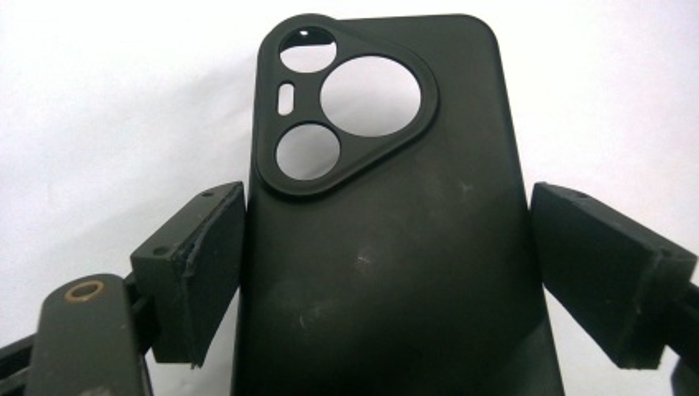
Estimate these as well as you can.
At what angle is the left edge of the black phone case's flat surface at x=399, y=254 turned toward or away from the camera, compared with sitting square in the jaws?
2 degrees away

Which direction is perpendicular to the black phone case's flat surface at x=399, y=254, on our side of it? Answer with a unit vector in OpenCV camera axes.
x=-0.04, y=-0.26, z=-0.96

